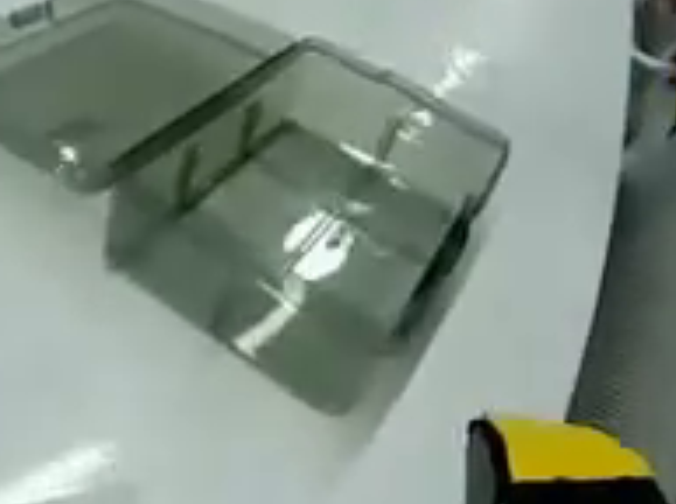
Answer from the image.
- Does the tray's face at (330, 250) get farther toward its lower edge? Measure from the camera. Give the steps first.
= Normal (right, down, forward): (0.34, -0.70, -0.62)
Result: Nope.
